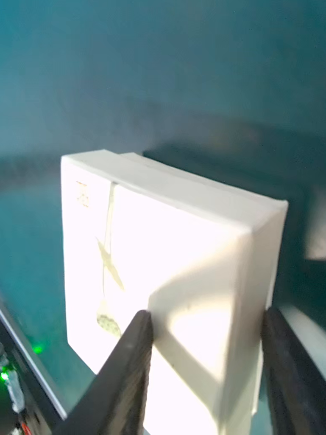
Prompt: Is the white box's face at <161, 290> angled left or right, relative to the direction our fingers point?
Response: left

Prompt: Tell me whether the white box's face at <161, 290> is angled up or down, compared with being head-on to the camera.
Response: down

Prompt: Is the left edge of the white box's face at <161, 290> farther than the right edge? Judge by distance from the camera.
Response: yep

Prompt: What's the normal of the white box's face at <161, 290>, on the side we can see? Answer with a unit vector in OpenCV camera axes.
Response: (-0.66, 0.23, -0.71)

